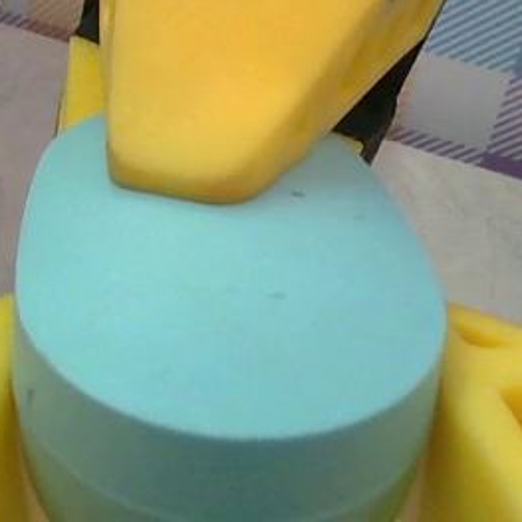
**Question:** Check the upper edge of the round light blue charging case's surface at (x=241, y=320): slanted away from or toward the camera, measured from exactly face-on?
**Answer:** away

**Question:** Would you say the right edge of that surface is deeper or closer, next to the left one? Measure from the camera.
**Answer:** deeper

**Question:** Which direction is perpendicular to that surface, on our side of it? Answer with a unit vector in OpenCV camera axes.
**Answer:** x=0.18, y=-0.75, z=-0.64

